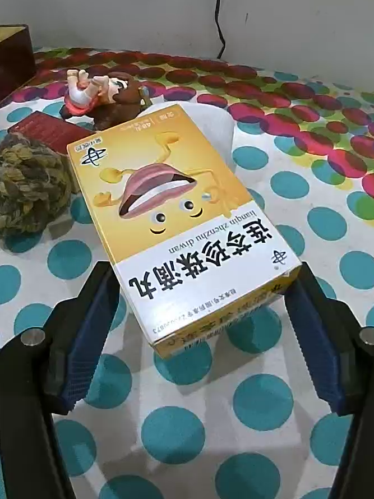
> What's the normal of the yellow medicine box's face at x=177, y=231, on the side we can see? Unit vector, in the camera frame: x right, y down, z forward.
x=-0.06, y=-0.43, z=-0.90
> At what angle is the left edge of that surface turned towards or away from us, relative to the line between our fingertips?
2 deg away
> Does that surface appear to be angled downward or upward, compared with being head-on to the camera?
up
